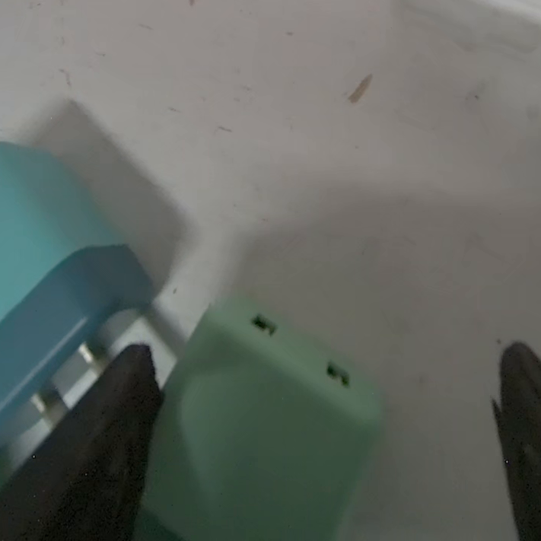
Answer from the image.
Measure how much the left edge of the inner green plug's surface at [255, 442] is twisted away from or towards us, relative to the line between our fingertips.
3° away from us
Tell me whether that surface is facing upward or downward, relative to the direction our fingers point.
upward
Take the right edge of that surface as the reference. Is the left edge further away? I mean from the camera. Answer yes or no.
yes
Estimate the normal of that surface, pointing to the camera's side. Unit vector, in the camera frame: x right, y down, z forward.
[-0.15, 0.03, -0.99]
